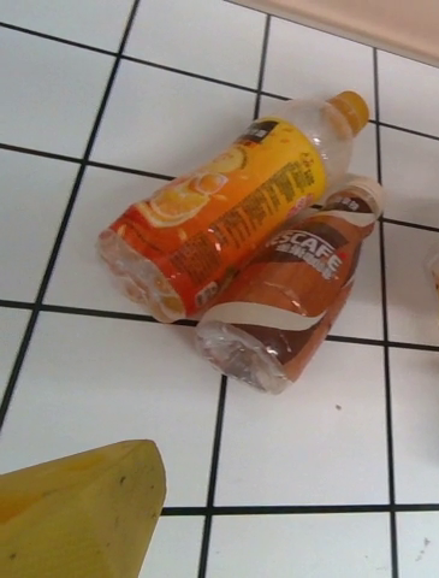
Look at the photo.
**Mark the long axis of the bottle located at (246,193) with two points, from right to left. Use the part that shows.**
(363,99) and (124,292)

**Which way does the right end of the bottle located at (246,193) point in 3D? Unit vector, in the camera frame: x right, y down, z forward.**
x=0.66, y=-0.65, z=0.39

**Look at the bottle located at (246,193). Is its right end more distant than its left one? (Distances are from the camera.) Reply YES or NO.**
YES

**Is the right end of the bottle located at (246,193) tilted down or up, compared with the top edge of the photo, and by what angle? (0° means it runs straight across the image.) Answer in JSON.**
{"direction": "up", "degrees": 39}

